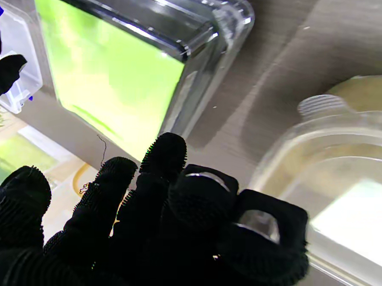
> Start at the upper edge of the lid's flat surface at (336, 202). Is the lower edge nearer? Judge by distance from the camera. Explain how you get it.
Normal (right, down, forward): [-0.46, 0.58, -0.67]
Result: No
